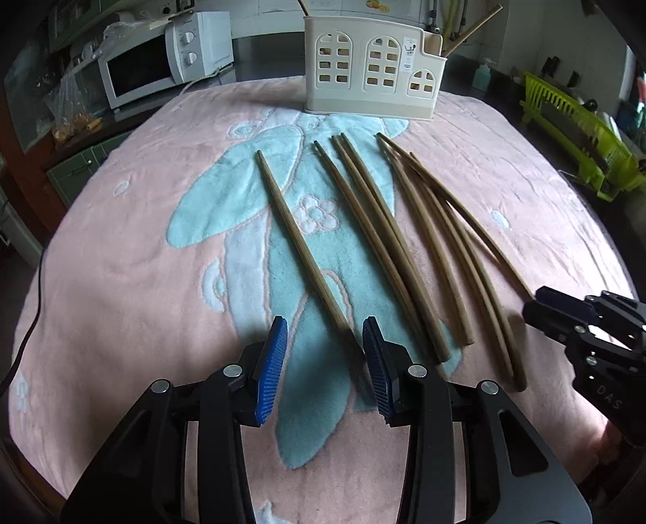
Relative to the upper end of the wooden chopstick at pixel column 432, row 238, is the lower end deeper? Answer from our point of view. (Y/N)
N
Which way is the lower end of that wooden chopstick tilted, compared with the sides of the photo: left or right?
Right
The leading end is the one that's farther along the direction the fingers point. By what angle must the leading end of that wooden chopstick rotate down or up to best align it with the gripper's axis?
Turn it 40° down
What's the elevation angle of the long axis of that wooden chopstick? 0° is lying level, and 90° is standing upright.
0°
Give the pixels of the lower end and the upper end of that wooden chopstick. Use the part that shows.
column 470, row 344 and column 380, row 138
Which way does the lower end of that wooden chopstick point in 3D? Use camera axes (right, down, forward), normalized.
x=0.10, y=0.83, z=-0.55
